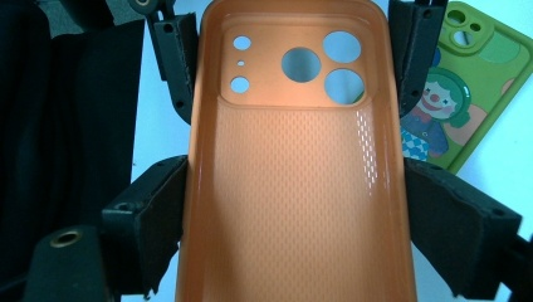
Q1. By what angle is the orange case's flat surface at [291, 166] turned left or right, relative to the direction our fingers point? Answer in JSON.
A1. {"direction": "none", "degrees": 0}

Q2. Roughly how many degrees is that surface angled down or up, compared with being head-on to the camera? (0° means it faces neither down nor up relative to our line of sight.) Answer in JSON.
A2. {"direction": "up", "degrees": 13}

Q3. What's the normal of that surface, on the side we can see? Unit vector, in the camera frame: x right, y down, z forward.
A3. x=0.00, y=-0.28, z=-0.96

